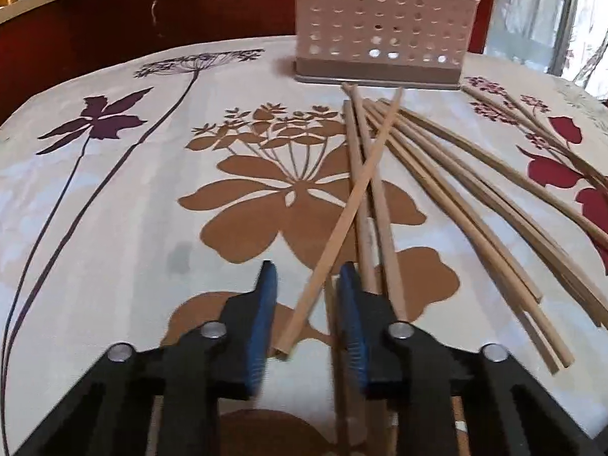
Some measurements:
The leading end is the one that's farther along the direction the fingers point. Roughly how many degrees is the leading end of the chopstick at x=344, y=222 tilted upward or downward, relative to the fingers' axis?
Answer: 29 degrees upward.
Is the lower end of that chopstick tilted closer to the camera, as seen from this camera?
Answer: Yes.
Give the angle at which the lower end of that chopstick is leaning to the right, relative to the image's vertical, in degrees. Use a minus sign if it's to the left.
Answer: -25
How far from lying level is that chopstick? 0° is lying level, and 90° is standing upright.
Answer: 1 degree.
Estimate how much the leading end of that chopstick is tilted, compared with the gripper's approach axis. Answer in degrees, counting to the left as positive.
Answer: -26
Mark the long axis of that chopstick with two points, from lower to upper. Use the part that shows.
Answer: x=279, y=352 and x=403, y=88
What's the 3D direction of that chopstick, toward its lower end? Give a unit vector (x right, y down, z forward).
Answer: x=-0.41, y=0.70, z=-0.59
